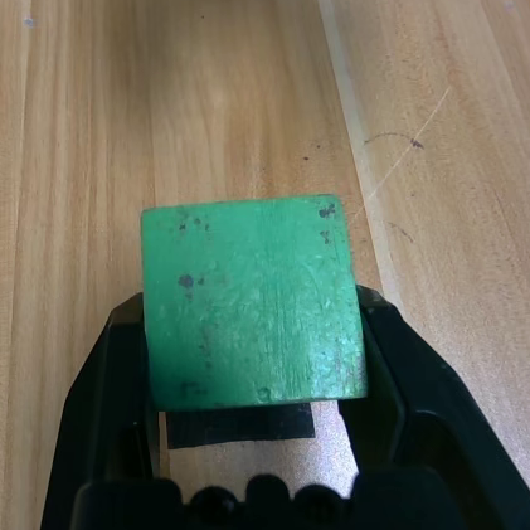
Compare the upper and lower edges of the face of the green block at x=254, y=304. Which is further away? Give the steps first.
Normal (right, down, forward): (0.07, -0.31, -0.95)
Result: Upper
